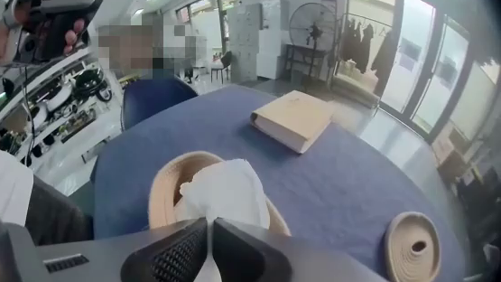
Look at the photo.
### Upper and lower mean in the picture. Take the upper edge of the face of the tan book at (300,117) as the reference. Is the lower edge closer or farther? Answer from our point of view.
Closer

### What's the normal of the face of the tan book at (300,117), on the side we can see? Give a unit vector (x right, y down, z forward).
(0.10, -0.73, -0.68)

